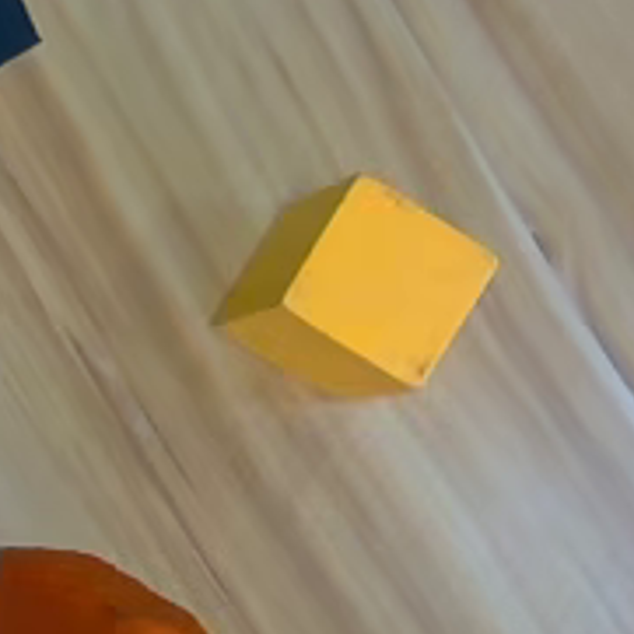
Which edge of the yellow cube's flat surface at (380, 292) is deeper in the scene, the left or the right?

the right edge

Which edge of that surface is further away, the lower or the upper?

the upper edge

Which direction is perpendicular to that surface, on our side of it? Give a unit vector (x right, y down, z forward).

x=0.46, y=-0.12, z=-0.88

